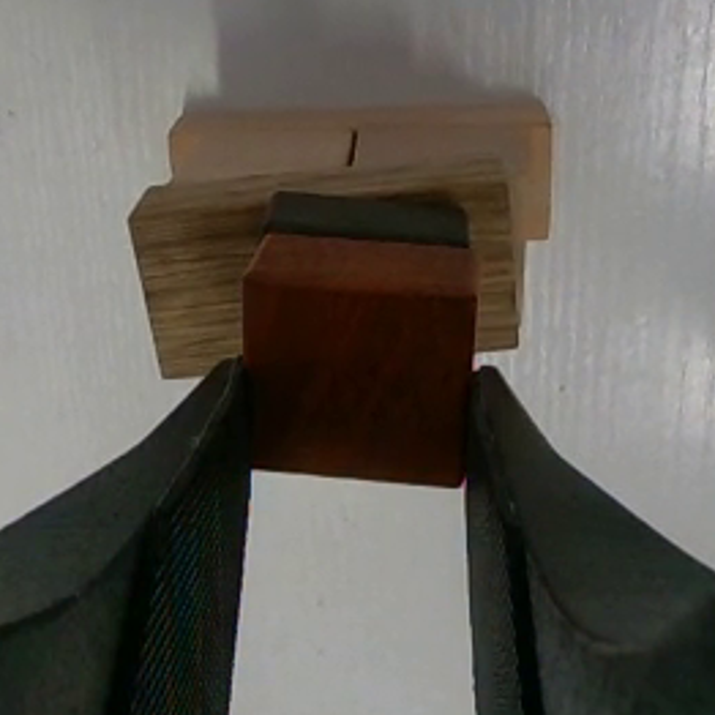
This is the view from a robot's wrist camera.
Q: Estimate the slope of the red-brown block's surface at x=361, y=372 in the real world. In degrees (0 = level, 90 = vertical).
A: 6°.
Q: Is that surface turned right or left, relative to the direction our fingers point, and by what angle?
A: Left by 4°.
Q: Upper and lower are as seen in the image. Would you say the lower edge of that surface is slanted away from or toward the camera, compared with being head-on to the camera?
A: Away.
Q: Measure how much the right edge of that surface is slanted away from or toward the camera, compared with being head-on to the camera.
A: Toward by 6°.
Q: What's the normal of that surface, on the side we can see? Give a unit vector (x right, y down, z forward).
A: x=-0.10, y=0.41, z=-0.91
